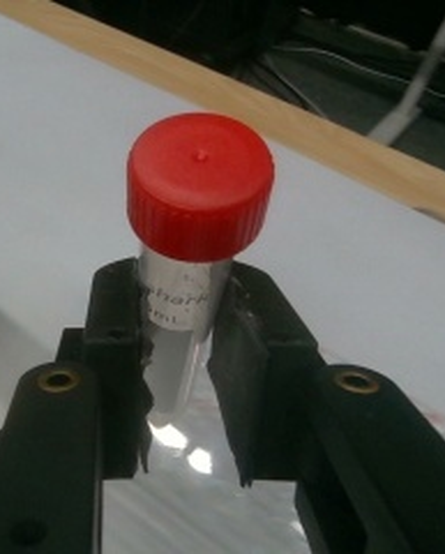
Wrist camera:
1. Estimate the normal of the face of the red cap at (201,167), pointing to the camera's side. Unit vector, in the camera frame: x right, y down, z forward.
(0.13, -0.51, -0.85)
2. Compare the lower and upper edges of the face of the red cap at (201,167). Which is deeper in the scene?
upper
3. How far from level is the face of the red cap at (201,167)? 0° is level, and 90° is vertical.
10 degrees
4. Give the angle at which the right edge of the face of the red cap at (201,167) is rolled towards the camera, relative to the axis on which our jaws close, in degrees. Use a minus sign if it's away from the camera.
2
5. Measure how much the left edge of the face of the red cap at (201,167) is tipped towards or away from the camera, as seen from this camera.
towards by 7 degrees
